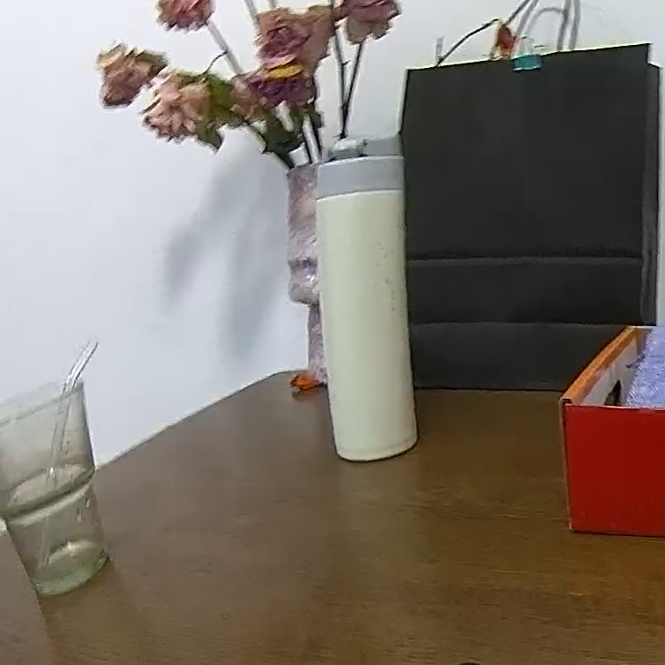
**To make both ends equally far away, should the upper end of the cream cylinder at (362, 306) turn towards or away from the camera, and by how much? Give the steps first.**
Ends: upper (357, 154); lower (380, 458)
Axis, lower to upper (right, down, forward): [-0.13, -0.98, -0.14]
Result: turn it away from the camera by 7°

